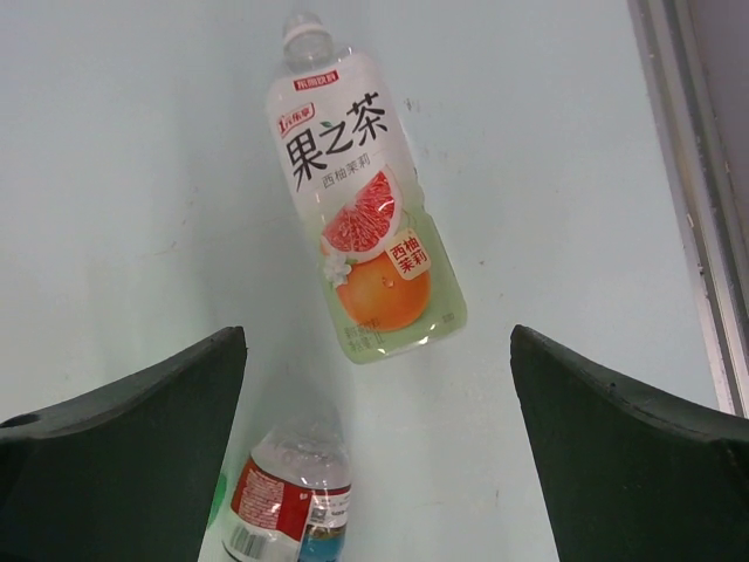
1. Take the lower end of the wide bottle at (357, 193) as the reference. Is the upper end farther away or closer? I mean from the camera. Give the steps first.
Ends: upper (302, 12); lower (405, 351)
Axis, lower to upper (right, down, forward): [-0.29, -0.95, 0.09]
Result: Farther away
